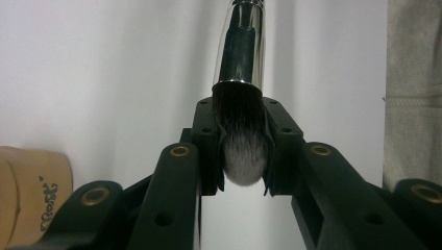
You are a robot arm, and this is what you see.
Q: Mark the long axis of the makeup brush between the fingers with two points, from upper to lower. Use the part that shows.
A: column 237, row 0 and column 244, row 185
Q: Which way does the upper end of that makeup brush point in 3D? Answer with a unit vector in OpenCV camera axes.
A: x=-0.02, y=-0.99, z=0.14
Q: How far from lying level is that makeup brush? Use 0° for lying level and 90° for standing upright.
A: 4°
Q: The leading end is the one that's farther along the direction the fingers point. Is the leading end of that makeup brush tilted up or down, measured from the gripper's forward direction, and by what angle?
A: 64° up
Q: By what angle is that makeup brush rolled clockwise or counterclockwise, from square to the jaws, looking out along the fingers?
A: 2° counterclockwise
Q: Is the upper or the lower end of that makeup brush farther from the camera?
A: upper
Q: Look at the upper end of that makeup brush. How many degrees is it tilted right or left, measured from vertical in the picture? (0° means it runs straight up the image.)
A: 2° left
